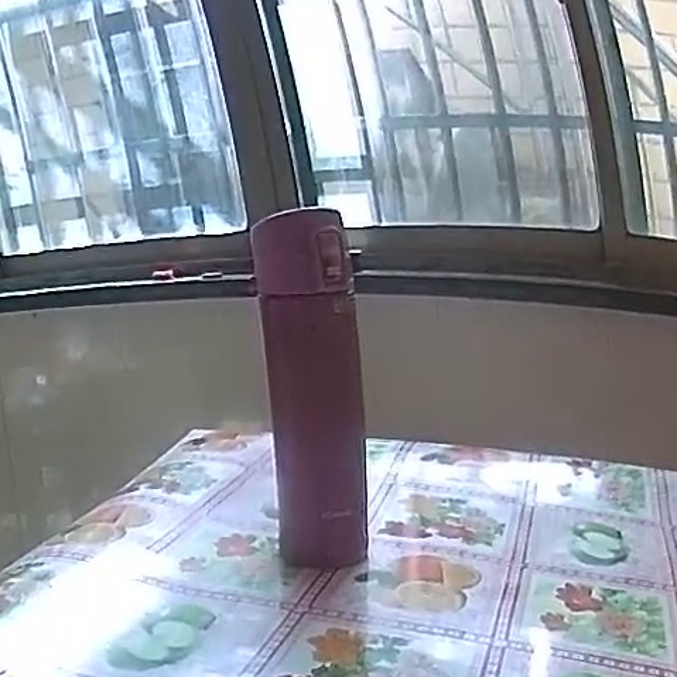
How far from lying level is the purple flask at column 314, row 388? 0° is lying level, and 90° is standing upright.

89 degrees

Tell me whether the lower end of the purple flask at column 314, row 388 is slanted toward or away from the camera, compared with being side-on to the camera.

Away from the camera

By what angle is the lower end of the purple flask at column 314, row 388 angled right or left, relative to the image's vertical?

5 degrees right

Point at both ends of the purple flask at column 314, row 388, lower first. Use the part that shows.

column 322, row 567 and column 292, row 210

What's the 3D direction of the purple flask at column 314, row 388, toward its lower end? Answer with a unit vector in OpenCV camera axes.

x=0.06, y=0.99, z=0.15

